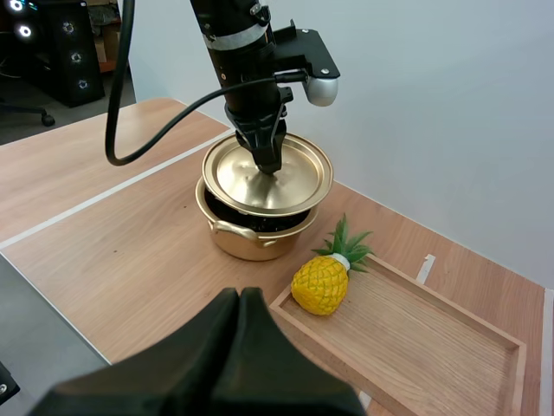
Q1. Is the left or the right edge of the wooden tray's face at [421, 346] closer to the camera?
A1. Left

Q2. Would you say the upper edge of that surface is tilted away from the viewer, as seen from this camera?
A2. Yes

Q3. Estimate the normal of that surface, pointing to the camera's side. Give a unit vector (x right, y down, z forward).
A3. [0.14, -0.74, -0.66]

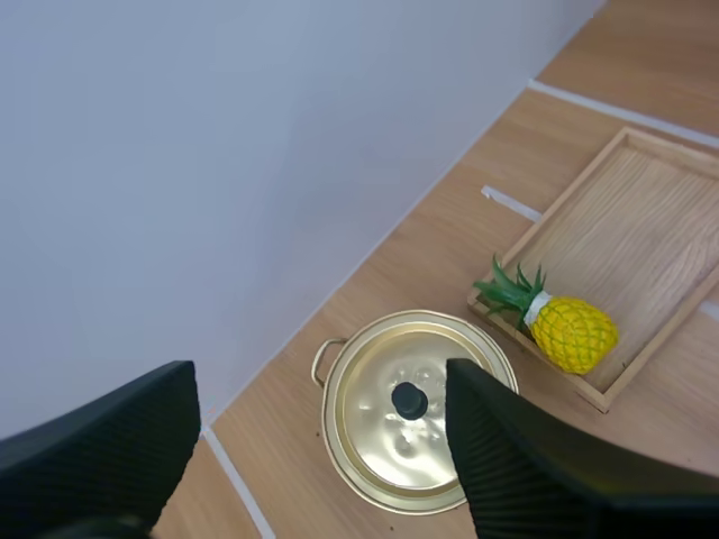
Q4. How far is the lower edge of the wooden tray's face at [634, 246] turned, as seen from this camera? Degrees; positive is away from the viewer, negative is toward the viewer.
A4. -29

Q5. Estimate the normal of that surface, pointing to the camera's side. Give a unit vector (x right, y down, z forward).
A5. [-0.40, -0.44, -0.80]

